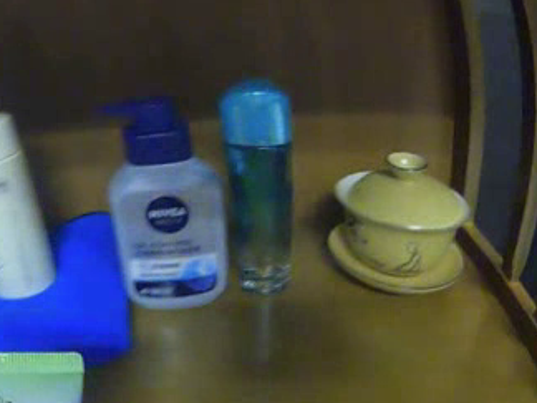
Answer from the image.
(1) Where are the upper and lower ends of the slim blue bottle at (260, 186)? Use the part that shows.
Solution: (249, 80) and (260, 292)
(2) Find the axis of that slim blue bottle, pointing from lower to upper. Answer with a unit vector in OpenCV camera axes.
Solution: (0.01, -0.89, -0.46)
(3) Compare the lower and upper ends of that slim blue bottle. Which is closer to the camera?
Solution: Upper.
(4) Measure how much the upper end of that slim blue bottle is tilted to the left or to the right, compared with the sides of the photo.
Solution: 3 degrees left.
